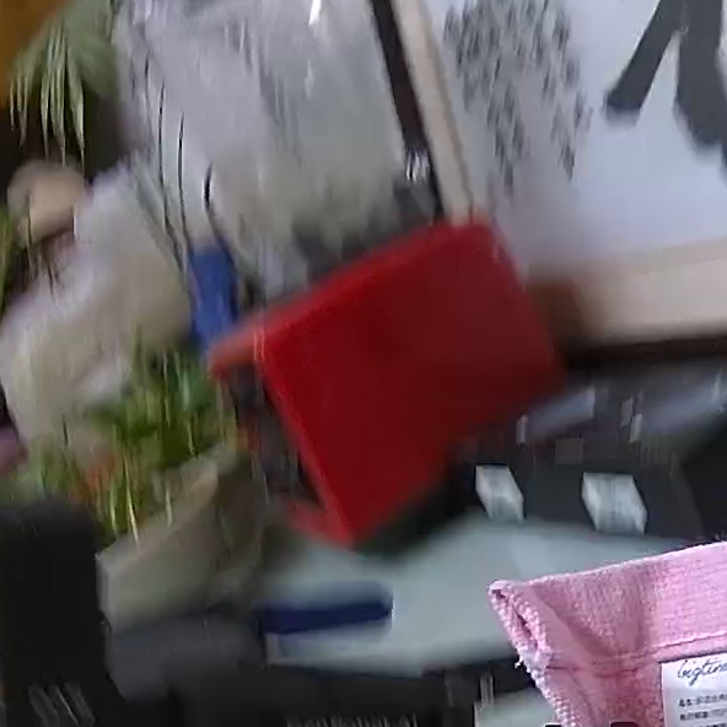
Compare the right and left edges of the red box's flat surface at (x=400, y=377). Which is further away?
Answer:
right
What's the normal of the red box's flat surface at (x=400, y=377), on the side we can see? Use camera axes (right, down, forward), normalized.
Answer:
(0.33, -0.07, -0.94)
